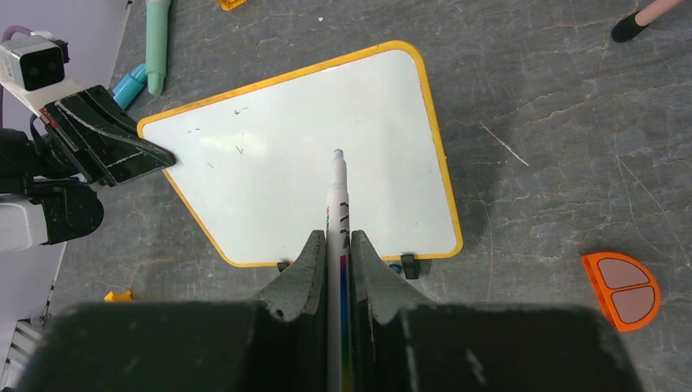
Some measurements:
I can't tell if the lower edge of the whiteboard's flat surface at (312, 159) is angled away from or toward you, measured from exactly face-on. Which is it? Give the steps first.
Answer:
Normal (right, down, forward): (-0.27, 0.56, -0.78)
Result: Away.
